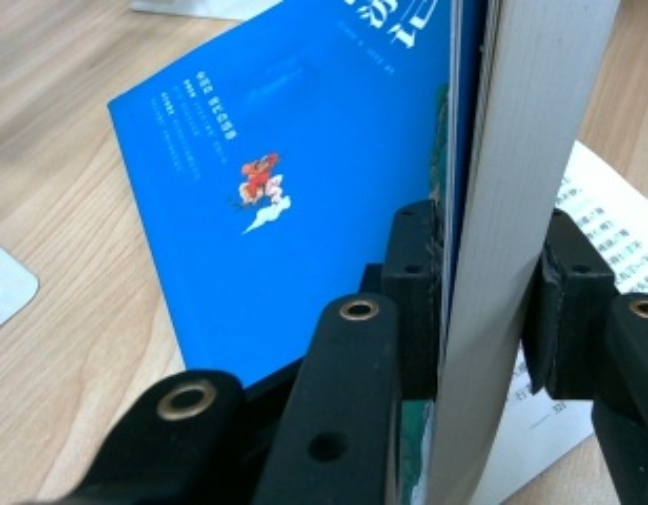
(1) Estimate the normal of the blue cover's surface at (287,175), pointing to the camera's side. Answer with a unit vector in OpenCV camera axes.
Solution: (-0.49, -0.36, -0.79)
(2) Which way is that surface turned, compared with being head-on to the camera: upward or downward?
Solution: upward
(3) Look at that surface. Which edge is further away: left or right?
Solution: the left edge
